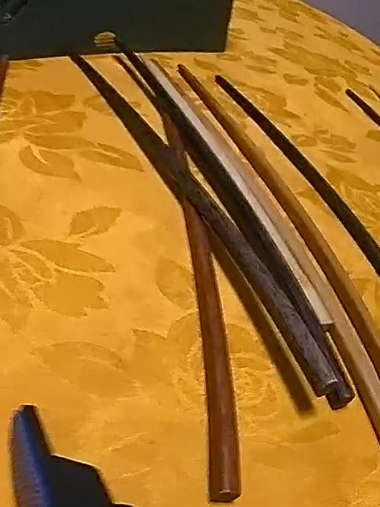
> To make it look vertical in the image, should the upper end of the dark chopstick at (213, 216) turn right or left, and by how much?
Turn it 38° right.
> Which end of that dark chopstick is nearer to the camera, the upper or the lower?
Lower.
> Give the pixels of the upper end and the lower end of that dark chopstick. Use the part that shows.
(70, 58) and (331, 392)
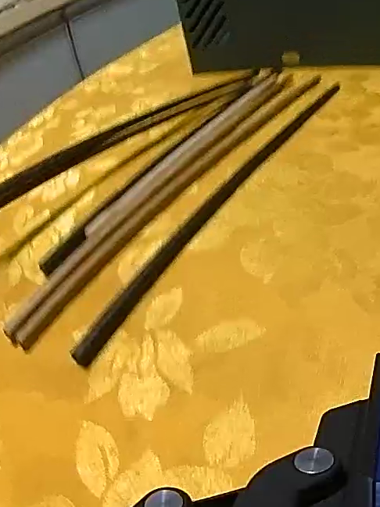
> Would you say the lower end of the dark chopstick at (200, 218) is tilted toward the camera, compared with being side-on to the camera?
Yes.
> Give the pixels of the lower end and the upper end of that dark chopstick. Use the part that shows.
(77, 363) and (338, 85)
